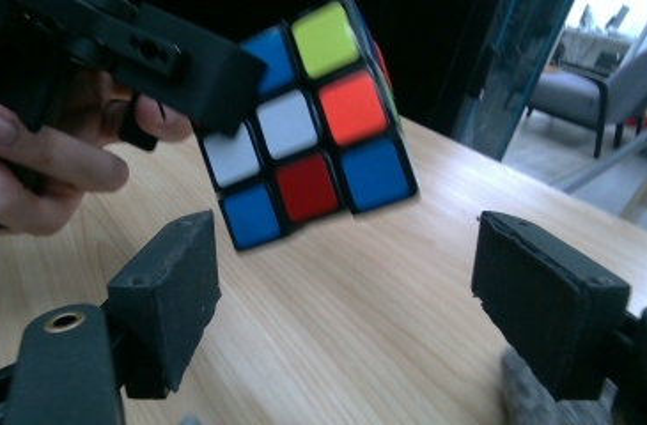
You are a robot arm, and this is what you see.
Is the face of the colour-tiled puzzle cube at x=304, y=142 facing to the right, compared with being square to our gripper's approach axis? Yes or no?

No

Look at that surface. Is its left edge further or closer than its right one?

Further

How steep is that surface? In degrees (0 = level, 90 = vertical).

73°

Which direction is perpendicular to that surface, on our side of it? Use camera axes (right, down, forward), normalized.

(-0.12, 0.24, -0.96)

